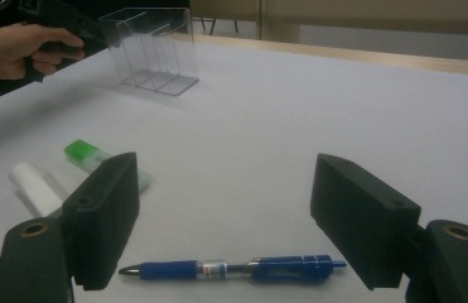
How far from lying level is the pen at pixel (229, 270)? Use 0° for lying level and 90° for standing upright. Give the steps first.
Ends: right (346, 268); left (119, 271)
Axis, left to right (right, down, forward): (1.00, -0.07, -0.01)
Up: (-0.06, -0.77, -0.64)
Result: 0 degrees

